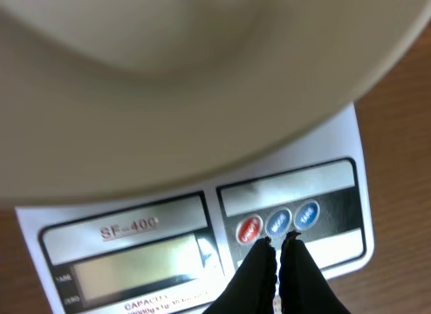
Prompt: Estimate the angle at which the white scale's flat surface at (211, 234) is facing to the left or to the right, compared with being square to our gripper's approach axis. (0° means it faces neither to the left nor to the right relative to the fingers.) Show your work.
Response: Normal (right, down, forward): (-0.02, 0.11, -0.99)
Fingers: (0.21, -0.44, 0.87)
Result: To the right by 13°

